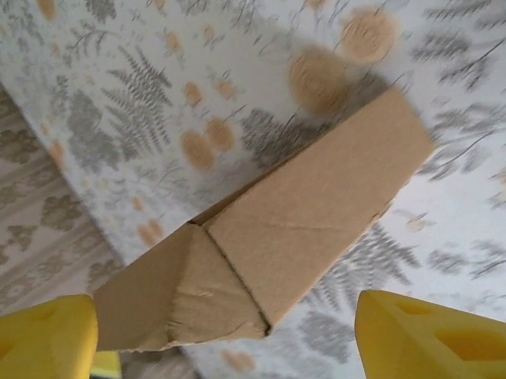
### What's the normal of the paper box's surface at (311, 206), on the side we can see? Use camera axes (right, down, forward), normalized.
x=0.52, y=-0.31, z=-0.80

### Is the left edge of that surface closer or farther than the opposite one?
closer

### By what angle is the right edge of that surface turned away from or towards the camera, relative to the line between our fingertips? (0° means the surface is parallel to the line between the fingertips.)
away by 27 degrees

